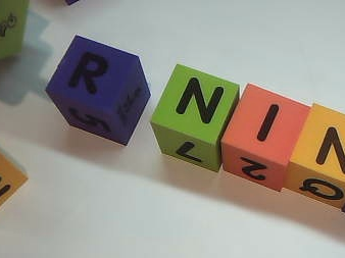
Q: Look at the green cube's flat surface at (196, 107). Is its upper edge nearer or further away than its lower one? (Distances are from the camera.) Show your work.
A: Normal (right, down, forward): (-0.12, -0.47, -0.88)
Result: further away
